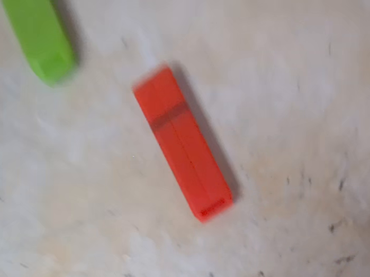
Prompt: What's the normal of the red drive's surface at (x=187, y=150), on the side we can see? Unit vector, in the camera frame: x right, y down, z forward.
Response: [-0.30, -0.30, -0.91]

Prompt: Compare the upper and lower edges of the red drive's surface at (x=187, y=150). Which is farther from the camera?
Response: Upper.

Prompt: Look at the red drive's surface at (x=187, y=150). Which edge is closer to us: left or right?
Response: Right.

